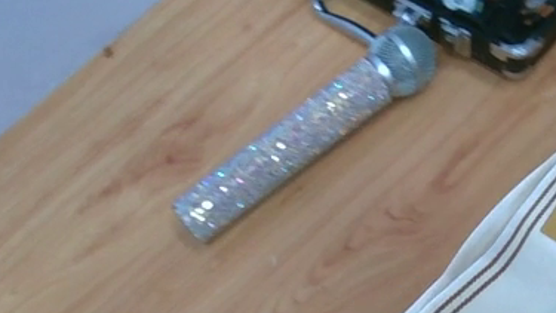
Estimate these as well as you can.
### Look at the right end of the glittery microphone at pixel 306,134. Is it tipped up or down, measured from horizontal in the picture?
Up

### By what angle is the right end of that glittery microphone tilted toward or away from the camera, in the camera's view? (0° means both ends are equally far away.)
6 degrees away

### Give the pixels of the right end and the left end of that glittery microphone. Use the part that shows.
431,39 and 186,227

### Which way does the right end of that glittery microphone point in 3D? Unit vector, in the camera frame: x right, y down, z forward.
[0.80, -0.60, 0.04]

